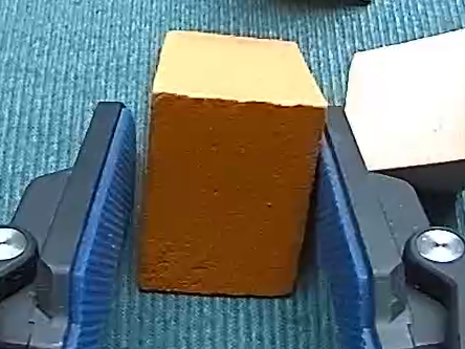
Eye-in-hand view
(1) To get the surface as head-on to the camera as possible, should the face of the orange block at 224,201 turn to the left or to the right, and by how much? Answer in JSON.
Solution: {"turn": "left", "degrees": 2}
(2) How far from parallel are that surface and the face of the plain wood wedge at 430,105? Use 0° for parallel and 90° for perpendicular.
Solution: 61 degrees
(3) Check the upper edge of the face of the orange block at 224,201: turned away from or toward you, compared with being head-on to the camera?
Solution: toward
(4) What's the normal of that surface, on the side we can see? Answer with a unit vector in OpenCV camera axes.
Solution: x=0.04, y=0.45, z=-0.89
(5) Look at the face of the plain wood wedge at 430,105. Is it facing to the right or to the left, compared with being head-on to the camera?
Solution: left
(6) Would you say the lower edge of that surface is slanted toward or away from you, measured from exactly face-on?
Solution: toward
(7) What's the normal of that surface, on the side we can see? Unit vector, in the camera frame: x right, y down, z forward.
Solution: x=-0.59, y=-0.33, z=-0.74
